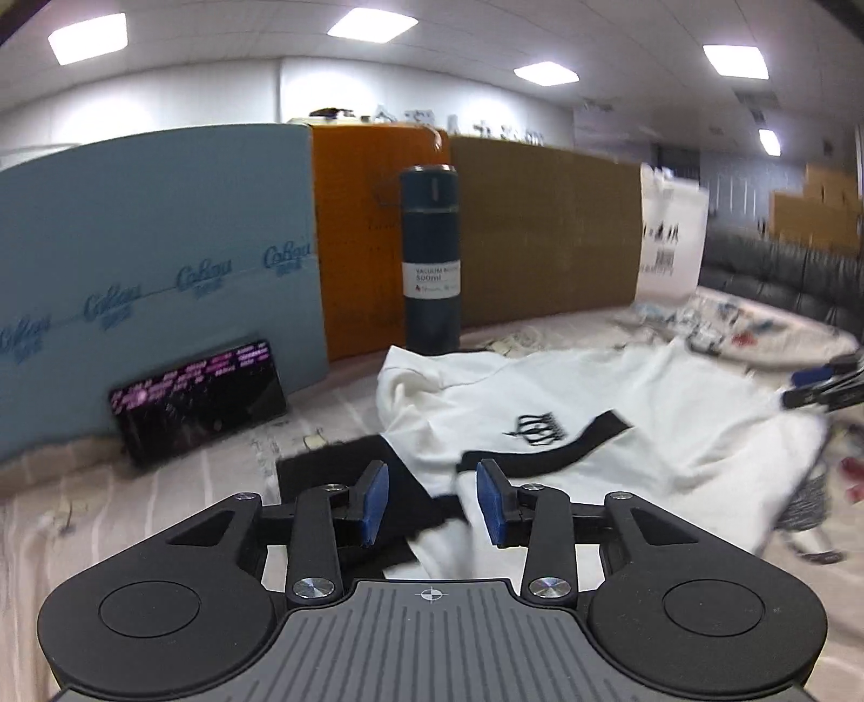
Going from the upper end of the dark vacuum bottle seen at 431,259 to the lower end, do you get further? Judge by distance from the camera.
yep
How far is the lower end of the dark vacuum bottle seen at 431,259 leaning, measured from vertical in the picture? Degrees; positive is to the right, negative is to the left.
3
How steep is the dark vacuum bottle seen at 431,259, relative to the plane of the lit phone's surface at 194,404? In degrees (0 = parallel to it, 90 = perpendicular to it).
17°
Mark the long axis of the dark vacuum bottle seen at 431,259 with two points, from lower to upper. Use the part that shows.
435,355 and 426,165
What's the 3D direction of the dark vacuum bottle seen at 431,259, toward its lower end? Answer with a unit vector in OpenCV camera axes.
[0.05, 0.93, 0.36]
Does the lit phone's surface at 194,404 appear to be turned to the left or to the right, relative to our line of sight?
right
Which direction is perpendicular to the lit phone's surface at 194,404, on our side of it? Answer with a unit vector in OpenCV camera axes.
[0.69, -0.07, -0.72]
